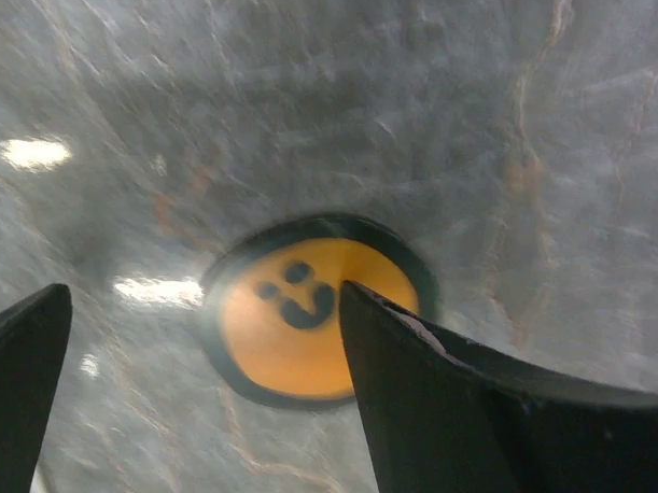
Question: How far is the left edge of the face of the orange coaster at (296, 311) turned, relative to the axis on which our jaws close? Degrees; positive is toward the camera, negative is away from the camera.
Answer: -5

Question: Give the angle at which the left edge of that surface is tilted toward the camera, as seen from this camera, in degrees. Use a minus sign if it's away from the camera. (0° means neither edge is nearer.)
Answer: 6

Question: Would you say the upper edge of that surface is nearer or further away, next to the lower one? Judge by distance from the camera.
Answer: nearer

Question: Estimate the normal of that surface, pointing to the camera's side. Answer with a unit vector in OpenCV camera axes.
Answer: x=0.13, y=0.57, z=-0.81

